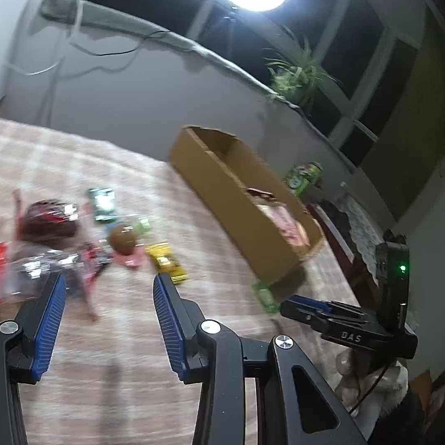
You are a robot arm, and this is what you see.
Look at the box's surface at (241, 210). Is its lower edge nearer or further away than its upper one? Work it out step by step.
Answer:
Normal (right, down, forward): [-0.58, 0.20, -0.79]
Result: Further away.
